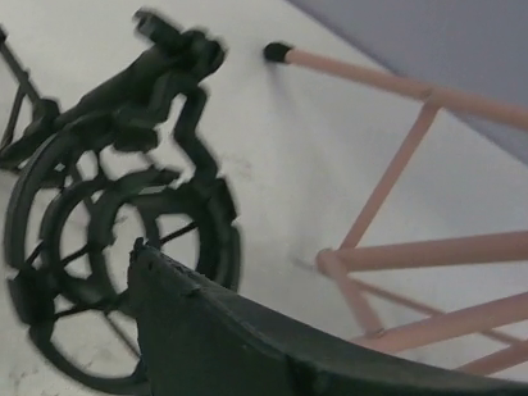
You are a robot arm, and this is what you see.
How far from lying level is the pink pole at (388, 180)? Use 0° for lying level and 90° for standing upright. 40 degrees
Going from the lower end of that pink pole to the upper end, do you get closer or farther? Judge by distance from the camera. closer
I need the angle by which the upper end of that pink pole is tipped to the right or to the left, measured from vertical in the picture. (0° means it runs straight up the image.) to the right by 32 degrees
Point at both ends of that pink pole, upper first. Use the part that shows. (435, 104) and (345, 250)
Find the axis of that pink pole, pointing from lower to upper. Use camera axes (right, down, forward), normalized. x=0.42, y=-0.87, z=-0.25
